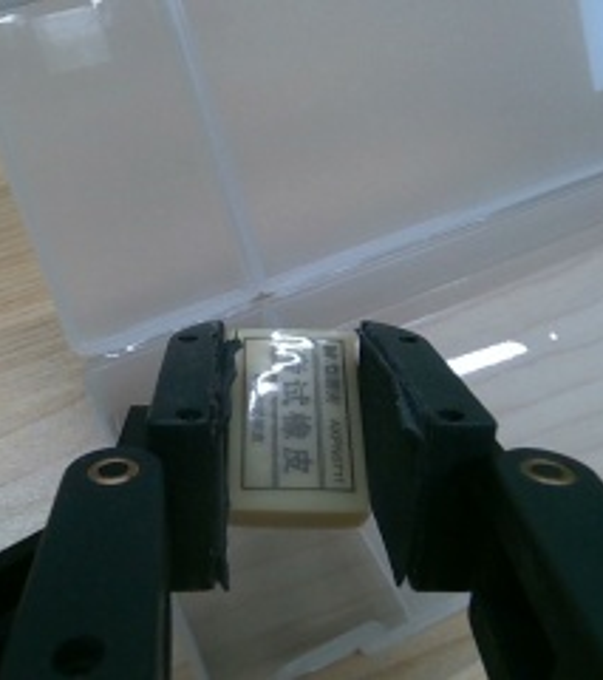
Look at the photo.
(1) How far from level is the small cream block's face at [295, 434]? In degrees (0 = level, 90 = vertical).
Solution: 5°.
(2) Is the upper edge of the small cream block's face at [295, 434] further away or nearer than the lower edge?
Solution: Further away.
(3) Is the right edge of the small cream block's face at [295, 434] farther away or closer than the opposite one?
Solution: Farther away.
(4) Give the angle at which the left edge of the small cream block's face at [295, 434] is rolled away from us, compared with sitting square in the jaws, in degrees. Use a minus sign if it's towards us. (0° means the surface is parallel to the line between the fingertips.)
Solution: -4
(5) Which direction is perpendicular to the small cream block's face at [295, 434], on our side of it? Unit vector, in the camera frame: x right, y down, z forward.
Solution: (0.16, -0.59, -0.79)
